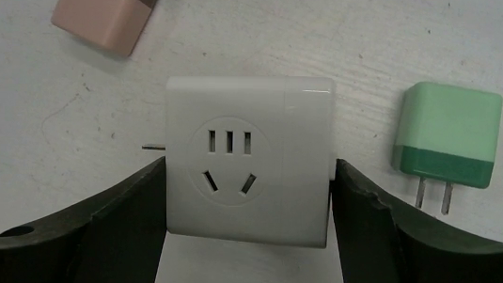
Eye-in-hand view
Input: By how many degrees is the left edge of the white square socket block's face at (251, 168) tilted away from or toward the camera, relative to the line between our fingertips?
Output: away from the camera by 10°
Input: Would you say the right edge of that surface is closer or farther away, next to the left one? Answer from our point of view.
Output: closer
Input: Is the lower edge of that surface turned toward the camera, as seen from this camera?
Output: nope
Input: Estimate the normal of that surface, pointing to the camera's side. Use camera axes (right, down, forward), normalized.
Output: x=-0.22, y=0.11, z=-0.97
